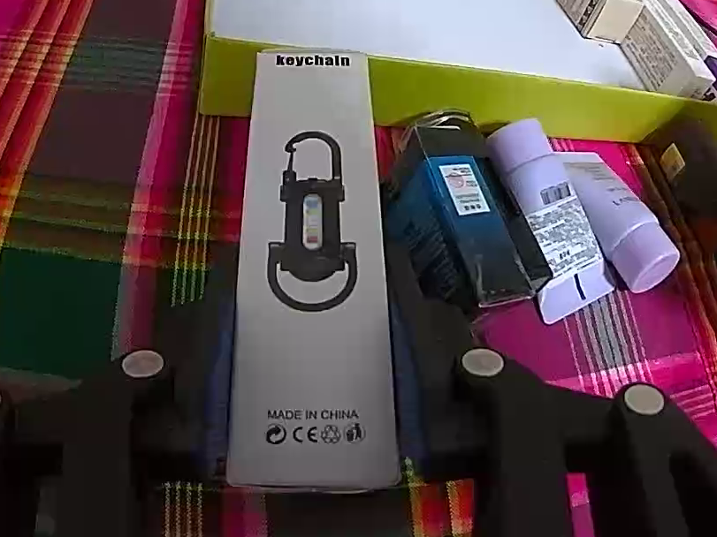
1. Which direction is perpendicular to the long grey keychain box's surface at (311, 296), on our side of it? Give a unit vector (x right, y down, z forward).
x=0.10, y=-0.40, z=-0.91
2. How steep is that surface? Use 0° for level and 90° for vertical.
11°
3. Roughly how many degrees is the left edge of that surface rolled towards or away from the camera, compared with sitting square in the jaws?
towards by 1°
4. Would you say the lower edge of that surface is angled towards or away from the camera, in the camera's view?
towards
